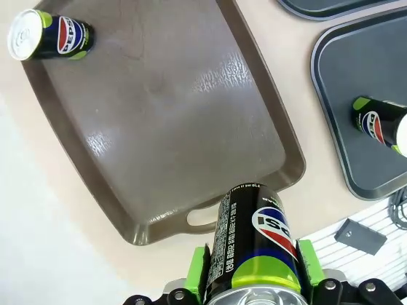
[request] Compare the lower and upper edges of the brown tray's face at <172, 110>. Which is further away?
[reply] The lower edge.
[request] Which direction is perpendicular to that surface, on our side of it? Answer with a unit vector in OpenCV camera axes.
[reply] (-0.07, 0.32, -0.94)
